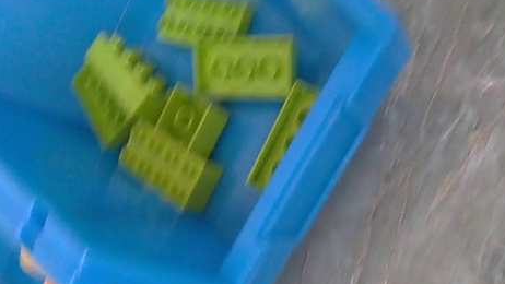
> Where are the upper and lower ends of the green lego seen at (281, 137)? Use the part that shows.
(308, 84) and (254, 187)
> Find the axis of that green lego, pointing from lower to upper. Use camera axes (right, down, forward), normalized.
(0.46, -0.88, -0.04)
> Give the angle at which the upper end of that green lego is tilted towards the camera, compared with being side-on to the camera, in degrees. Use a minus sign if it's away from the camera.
0
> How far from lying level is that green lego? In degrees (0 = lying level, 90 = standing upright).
1 degree
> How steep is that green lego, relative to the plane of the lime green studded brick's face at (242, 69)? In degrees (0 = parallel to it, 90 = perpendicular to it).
2 degrees
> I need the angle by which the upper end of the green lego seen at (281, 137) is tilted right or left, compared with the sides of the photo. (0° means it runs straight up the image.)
right by 27 degrees
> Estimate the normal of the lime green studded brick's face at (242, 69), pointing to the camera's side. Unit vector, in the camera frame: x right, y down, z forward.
(-0.56, -0.22, -0.80)
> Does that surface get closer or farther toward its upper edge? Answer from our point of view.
farther
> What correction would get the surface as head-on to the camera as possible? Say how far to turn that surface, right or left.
turn it right by 37 degrees
